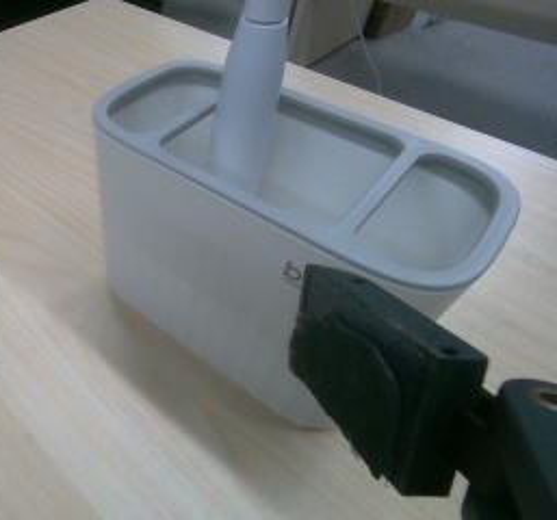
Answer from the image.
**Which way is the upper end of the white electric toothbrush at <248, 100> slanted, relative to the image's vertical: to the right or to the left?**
right

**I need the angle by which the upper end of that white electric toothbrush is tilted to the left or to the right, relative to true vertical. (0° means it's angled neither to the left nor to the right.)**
2° left

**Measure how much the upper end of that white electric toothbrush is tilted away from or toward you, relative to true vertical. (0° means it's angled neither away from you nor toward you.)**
3° away

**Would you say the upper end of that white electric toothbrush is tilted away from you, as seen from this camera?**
no

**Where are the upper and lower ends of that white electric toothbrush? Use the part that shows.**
<268, 0> and <231, 189>

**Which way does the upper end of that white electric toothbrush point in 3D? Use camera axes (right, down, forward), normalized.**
(0.22, -0.71, -0.67)

